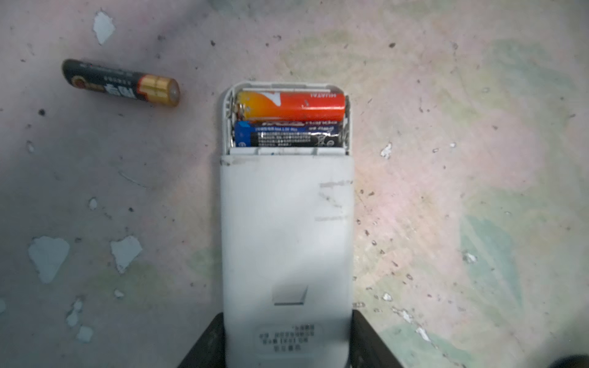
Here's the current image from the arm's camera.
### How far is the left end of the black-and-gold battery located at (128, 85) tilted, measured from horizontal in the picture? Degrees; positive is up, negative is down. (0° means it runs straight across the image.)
11

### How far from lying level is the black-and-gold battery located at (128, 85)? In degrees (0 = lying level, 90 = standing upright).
1°

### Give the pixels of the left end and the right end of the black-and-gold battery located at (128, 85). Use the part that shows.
(62, 72) and (179, 95)

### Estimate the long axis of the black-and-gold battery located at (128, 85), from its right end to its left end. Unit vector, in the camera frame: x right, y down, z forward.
x=-0.98, y=-0.18, z=-0.04

